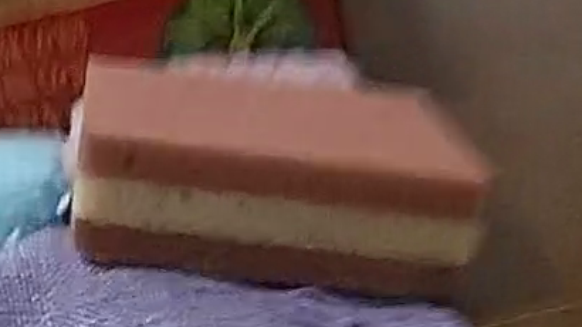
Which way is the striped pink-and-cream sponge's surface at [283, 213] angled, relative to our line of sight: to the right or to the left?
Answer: right
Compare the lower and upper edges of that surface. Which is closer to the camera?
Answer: upper
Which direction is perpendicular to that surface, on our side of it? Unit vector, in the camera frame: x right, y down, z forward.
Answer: [0.15, 0.14, -0.98]
